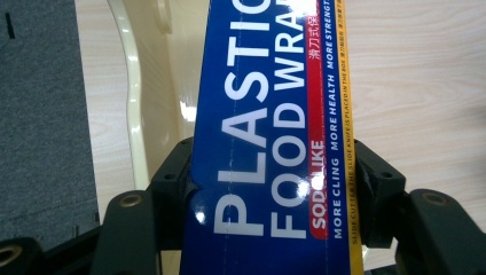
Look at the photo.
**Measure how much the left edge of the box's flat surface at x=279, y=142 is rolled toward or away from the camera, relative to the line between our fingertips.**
0°.

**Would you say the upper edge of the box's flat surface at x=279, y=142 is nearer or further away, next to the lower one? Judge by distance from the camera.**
Further away.

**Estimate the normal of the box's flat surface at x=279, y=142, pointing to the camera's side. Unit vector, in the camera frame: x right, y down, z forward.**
x=-0.01, y=-0.28, z=-0.96

